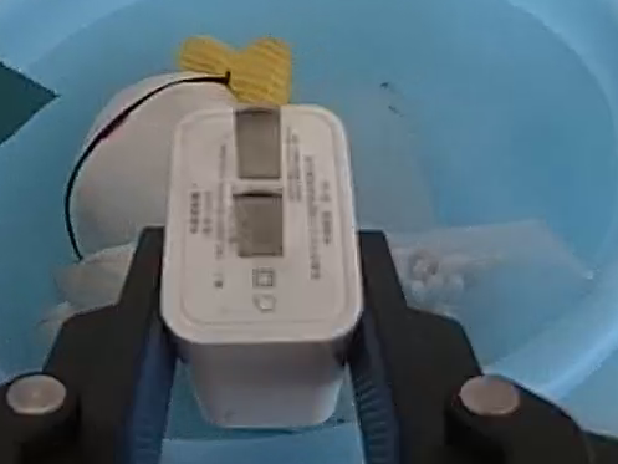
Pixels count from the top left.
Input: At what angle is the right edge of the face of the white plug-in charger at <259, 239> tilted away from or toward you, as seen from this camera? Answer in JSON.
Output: {"direction": "away", "degrees": 1}
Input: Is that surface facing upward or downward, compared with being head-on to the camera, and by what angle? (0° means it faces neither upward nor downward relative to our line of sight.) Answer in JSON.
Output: {"direction": "up", "degrees": 27}
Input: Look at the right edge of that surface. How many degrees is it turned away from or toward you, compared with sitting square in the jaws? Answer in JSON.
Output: {"direction": "away", "degrees": 1}
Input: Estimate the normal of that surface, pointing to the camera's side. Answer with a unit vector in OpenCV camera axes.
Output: x=0.07, y=-0.46, z=-0.88
